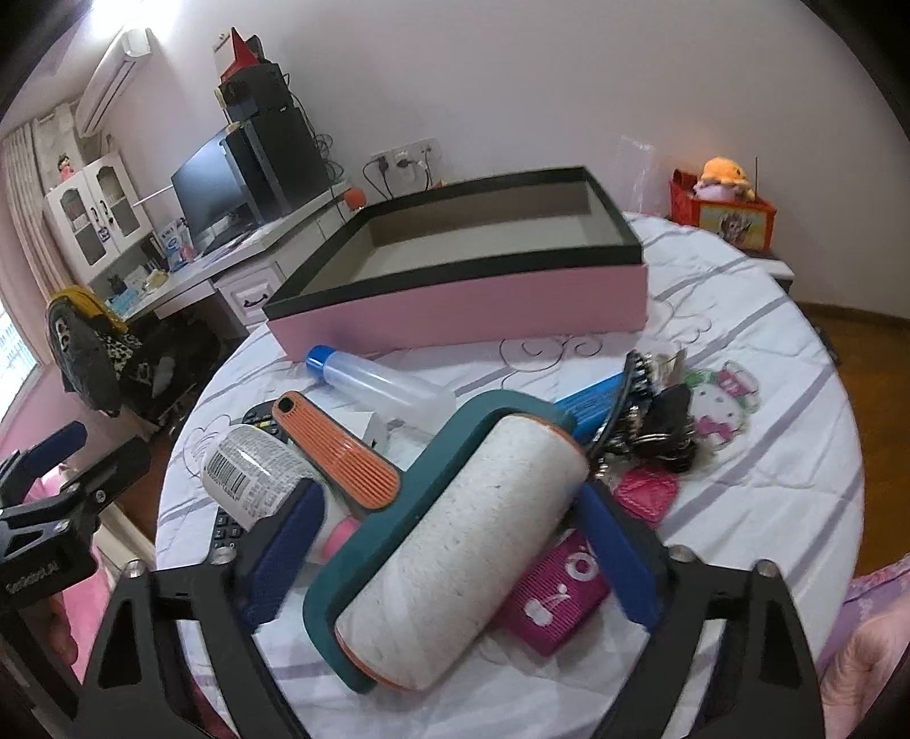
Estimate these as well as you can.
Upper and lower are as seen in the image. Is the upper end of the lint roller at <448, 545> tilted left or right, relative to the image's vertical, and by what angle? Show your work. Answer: Ends: upper <553, 402>; lower <333, 673>
Result: 39 degrees right
